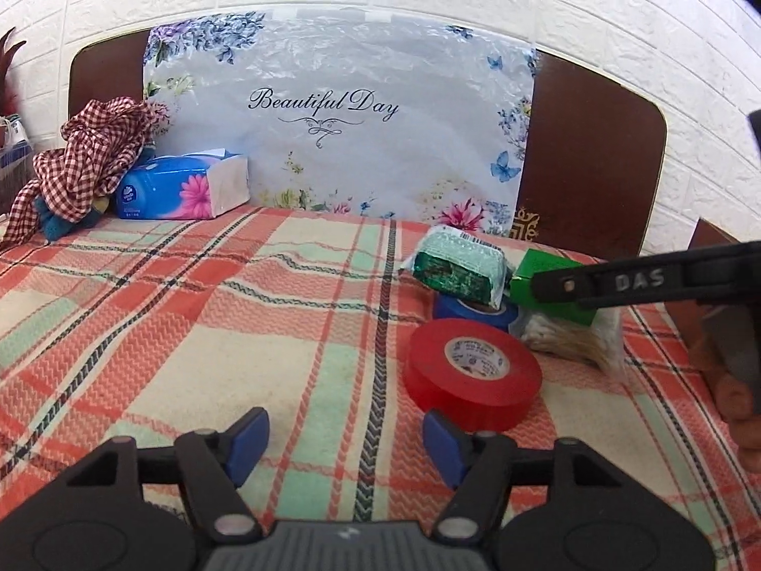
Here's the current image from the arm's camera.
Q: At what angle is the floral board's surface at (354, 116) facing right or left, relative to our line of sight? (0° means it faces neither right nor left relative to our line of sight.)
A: 5° left.
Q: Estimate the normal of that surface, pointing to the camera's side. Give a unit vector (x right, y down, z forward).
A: (-0.03, 0.40, -0.91)
